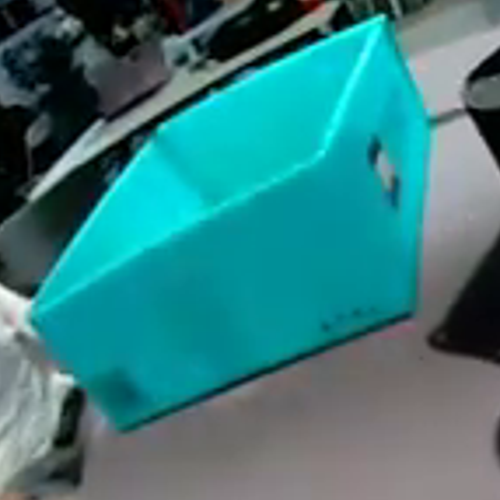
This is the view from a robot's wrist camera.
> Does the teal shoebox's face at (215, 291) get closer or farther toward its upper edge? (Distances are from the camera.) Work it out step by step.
Normal (right, down, forward): x=-0.20, y=0.54, z=-0.82
Result: Closer.
